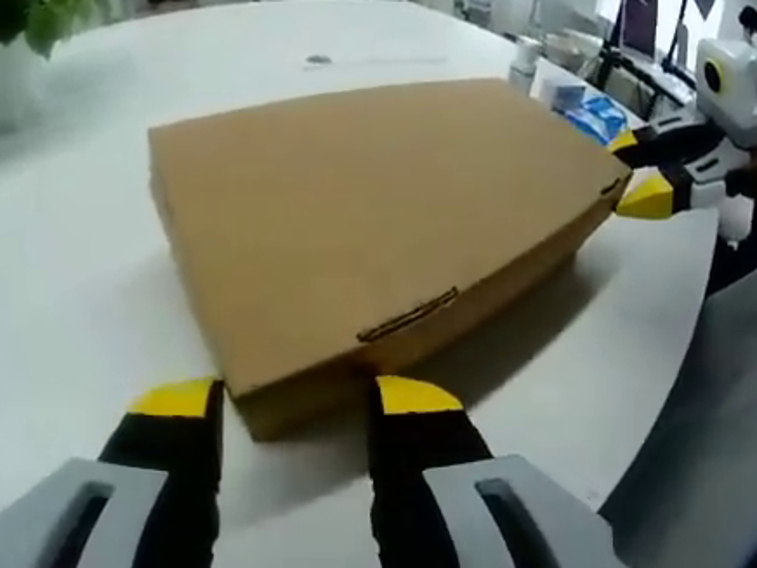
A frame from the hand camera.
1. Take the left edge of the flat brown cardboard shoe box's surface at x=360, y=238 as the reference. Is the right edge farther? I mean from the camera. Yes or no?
yes
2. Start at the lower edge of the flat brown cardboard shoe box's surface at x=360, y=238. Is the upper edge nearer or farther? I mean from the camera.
farther
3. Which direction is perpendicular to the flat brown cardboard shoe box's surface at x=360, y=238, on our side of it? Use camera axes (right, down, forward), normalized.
x=0.20, y=-0.58, z=-0.79
